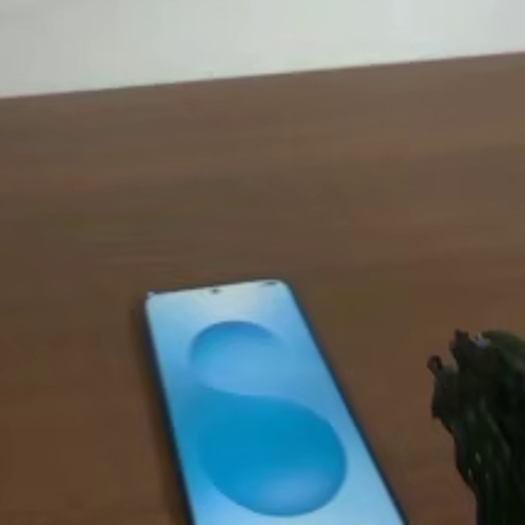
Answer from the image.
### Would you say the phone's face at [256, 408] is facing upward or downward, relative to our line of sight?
upward

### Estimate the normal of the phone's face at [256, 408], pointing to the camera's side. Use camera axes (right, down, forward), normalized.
x=0.01, y=-0.79, z=-0.61

